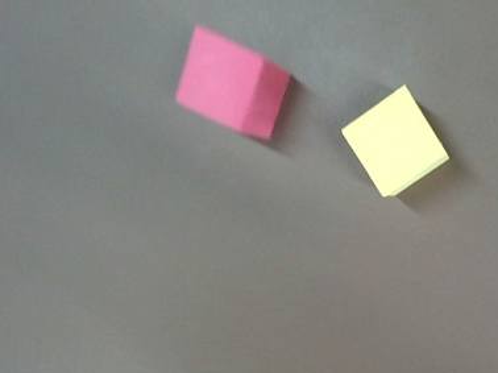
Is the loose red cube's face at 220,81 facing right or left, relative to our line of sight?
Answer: Left
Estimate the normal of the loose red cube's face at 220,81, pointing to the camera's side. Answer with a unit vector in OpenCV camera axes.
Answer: (-0.41, 0.02, -0.91)
